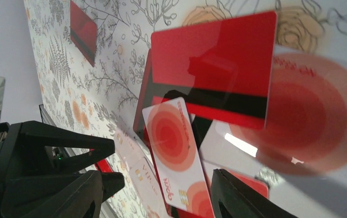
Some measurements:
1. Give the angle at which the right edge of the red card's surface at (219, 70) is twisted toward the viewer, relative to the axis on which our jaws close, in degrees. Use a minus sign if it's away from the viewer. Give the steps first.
Normal (right, down, forward): (-0.72, 0.20, -0.66)
Line between the fingertips: (1.00, -0.01, 0.06)
Result: 50
